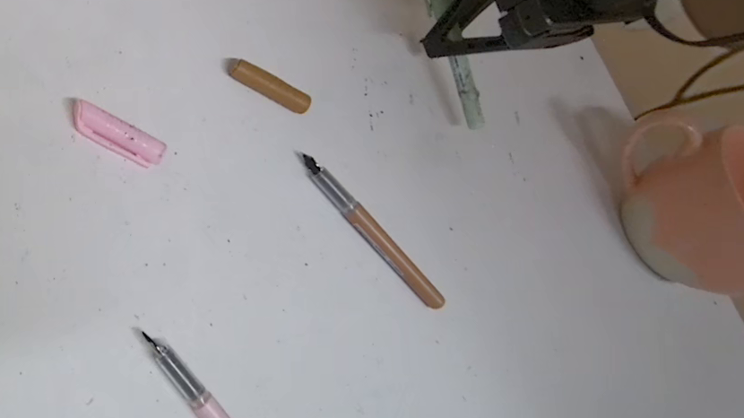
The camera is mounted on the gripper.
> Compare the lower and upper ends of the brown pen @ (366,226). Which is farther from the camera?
The lower end.
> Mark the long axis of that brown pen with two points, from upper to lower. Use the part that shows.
(299,154) and (441,307)
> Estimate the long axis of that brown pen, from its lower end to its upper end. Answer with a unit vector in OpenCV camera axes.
[-0.62, -0.72, -0.33]
